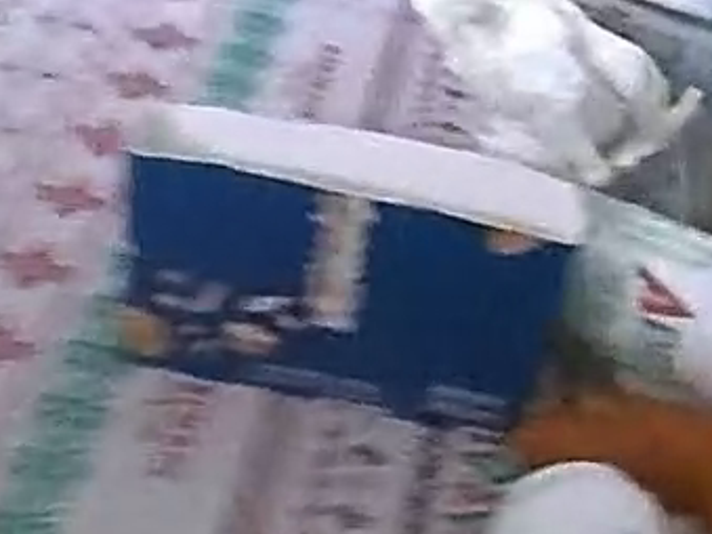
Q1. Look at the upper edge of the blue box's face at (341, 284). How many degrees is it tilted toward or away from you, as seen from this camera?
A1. toward me by 39°

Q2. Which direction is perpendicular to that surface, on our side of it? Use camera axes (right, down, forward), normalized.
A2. [-0.08, 0.62, -0.78]

